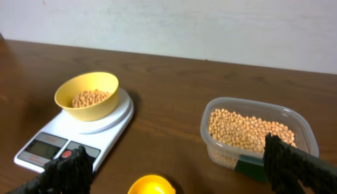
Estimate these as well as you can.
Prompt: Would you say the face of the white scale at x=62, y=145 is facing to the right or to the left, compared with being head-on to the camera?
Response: To the left

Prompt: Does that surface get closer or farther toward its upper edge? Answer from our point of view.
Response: Farther

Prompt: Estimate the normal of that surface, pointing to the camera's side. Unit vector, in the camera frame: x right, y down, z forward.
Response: x=-0.07, y=-0.71, z=-0.70

